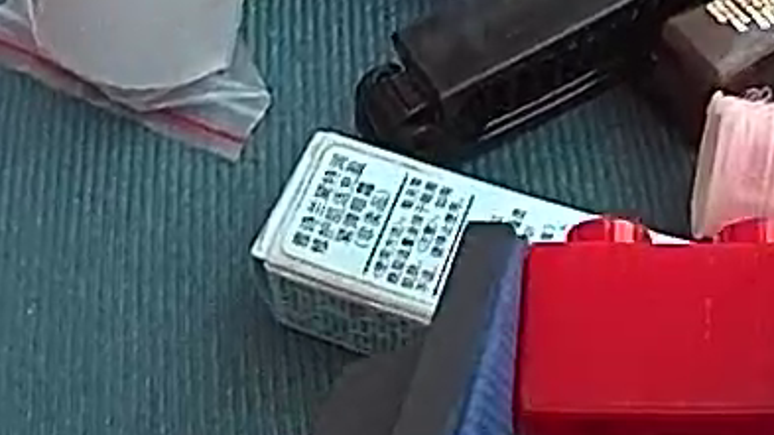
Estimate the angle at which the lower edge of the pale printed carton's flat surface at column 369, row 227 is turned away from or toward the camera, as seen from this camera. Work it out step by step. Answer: Normal (right, down, forward): x=-0.05, y=-0.46, z=-0.89
Result: 27 deg toward.
